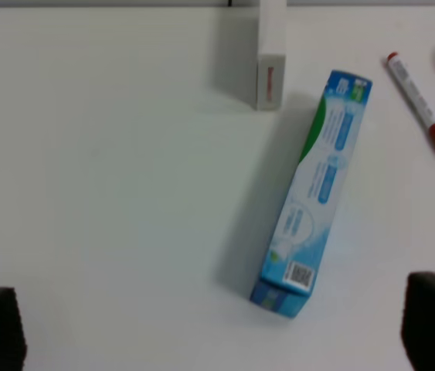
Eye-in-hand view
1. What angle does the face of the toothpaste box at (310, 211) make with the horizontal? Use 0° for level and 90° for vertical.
2°
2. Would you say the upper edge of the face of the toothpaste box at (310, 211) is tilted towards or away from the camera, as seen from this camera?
away
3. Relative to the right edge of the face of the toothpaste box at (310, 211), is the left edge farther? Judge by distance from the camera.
no
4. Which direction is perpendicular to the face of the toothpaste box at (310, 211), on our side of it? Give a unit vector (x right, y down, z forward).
x=0.13, y=-0.52, z=-0.84
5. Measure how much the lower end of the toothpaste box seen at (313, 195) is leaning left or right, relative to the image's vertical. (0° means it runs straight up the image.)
left by 19°
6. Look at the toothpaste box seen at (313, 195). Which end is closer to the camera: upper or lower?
lower
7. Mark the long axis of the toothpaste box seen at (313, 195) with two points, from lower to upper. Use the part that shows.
(273, 311) and (355, 74)
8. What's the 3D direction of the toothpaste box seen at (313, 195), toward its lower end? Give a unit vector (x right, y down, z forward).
x=-0.37, y=0.76, z=-0.53
